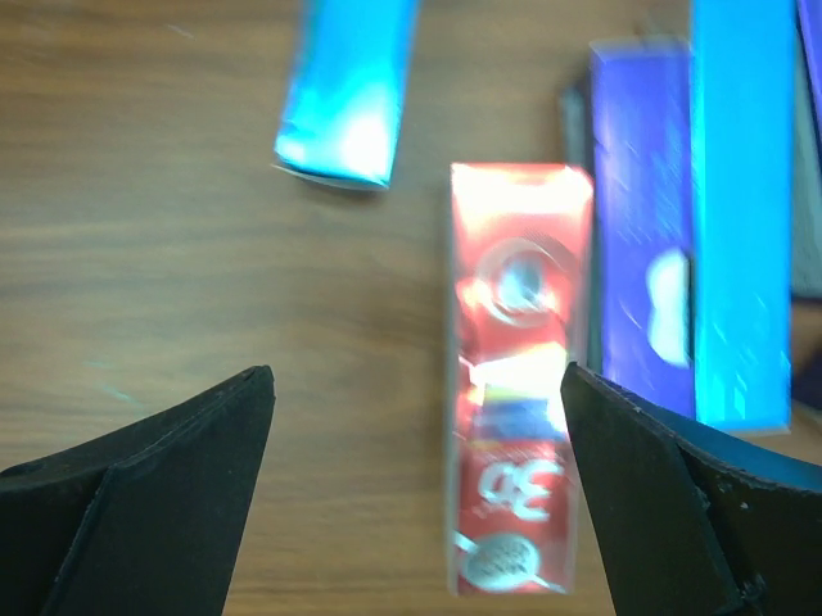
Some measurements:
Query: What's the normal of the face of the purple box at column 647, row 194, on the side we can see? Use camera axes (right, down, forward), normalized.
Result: (0.03, 0.13, -0.99)
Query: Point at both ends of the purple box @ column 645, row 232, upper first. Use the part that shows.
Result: column 641, row 33 and column 647, row 414
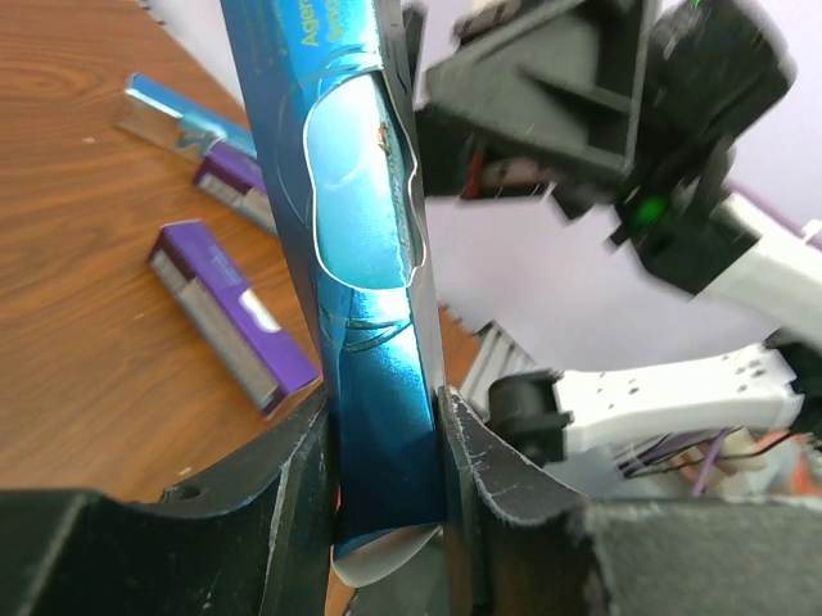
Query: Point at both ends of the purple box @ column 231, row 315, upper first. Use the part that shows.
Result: column 164, row 226 and column 293, row 398
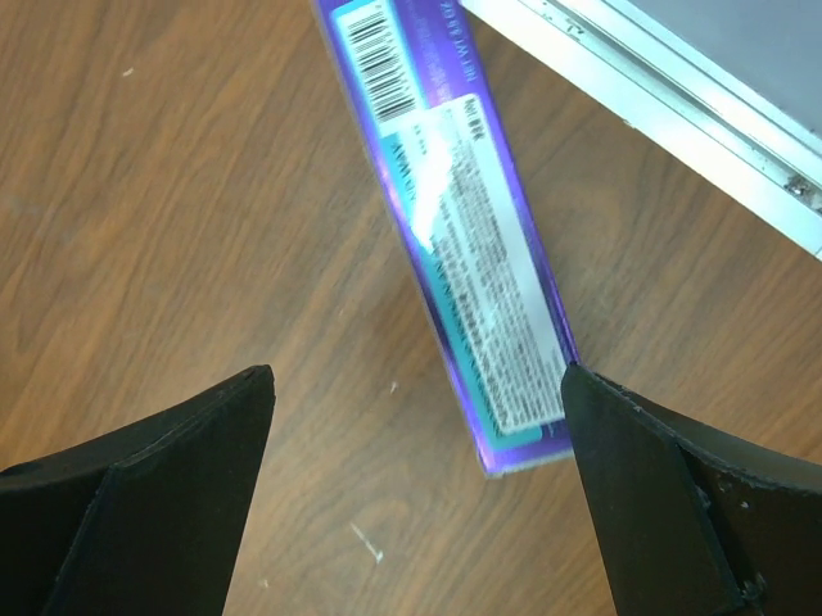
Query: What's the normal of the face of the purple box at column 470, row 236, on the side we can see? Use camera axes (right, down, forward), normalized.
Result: (-0.11, 0.14, -0.98)
